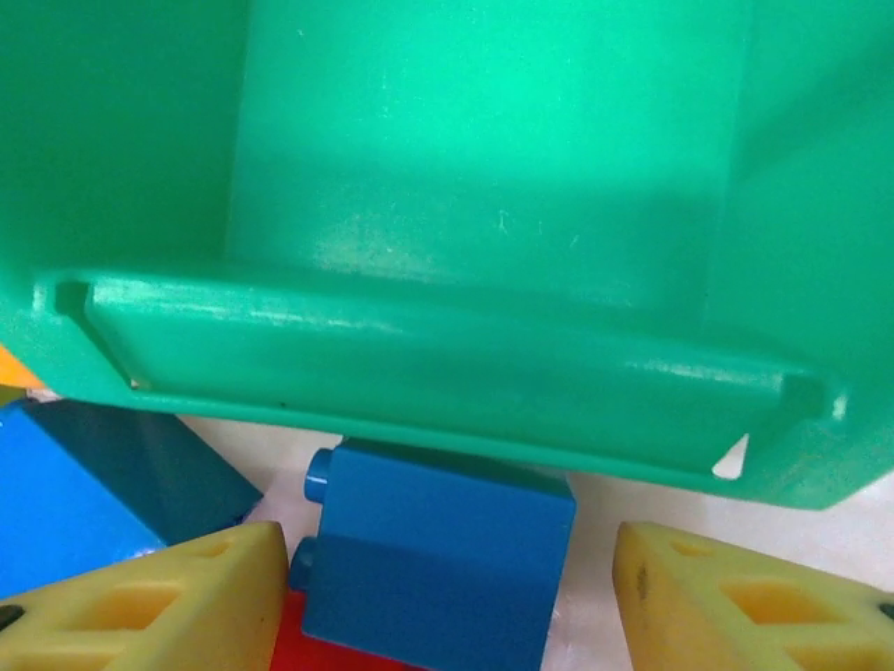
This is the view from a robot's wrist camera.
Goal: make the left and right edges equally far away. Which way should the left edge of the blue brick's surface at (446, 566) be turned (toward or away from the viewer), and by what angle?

Turn it 6° toward the viewer.

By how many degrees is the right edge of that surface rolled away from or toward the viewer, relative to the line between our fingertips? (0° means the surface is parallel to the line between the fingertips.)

6° toward.

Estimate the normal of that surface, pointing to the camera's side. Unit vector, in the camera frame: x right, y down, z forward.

(-0.10, -0.05, -0.99)

